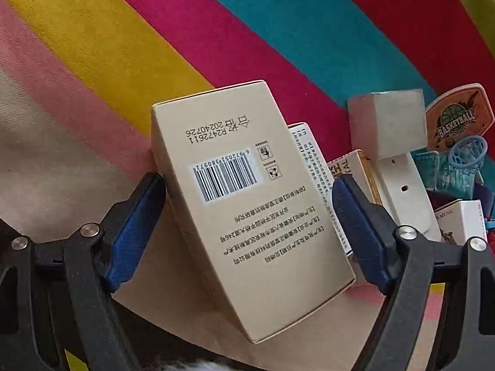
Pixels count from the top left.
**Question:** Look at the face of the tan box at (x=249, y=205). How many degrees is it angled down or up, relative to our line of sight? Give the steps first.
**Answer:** Normal (right, down, forward): x=0.29, y=-0.10, z=-0.95
Result: Up by 2°

